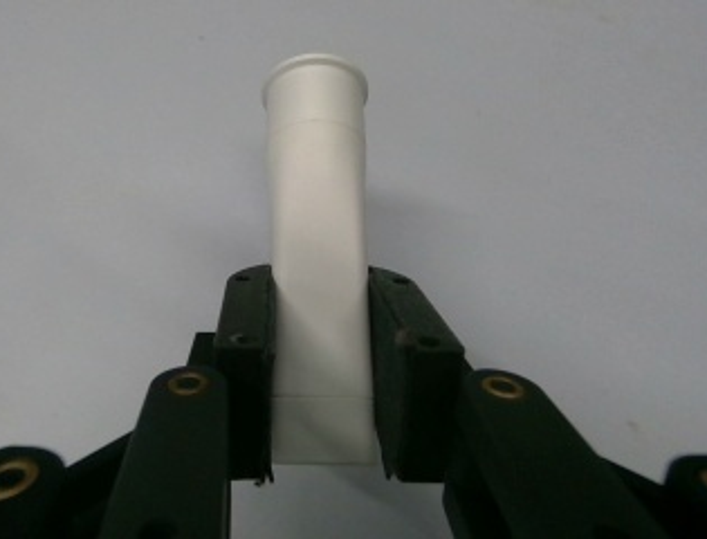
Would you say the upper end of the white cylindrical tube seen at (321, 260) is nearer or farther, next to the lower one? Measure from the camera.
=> Farther
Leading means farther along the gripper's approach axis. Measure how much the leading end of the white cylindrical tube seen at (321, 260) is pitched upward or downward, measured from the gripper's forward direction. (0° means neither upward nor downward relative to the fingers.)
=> Upward by 55°
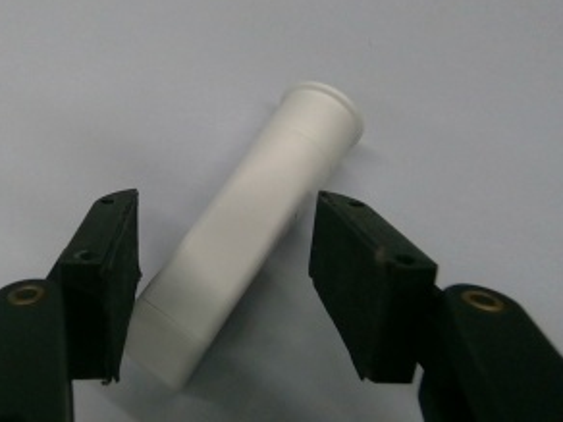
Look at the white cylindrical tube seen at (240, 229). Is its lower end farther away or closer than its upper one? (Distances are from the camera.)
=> Closer
